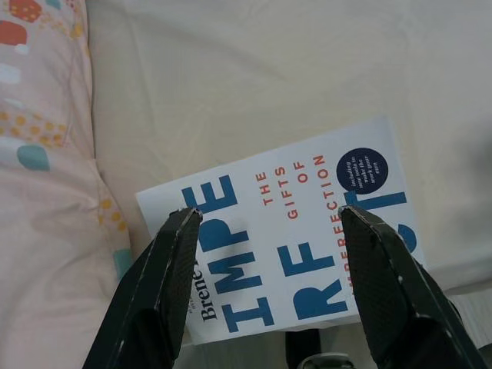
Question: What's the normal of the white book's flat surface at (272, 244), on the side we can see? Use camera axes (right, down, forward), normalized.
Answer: [-0.11, 0.10, -0.99]

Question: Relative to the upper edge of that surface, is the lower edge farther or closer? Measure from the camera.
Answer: Farther

